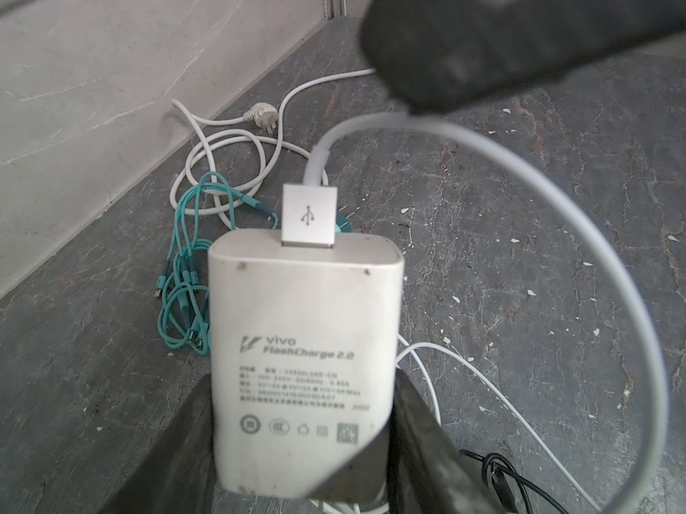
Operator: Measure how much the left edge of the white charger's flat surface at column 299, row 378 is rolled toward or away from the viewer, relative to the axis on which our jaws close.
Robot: 4 degrees away from the viewer
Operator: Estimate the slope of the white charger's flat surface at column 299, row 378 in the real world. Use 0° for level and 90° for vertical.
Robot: 49 degrees
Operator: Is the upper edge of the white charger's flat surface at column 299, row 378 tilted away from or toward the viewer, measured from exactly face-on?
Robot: toward the viewer
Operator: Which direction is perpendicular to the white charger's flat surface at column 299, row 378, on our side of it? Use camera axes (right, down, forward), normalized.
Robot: x=0.06, y=0.29, z=-0.95
